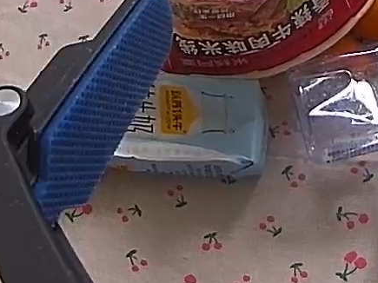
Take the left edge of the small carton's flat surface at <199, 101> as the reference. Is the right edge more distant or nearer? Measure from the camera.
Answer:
Nearer.
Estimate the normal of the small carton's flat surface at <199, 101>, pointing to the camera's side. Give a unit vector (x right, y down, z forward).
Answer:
(-0.28, 0.00, -0.96)
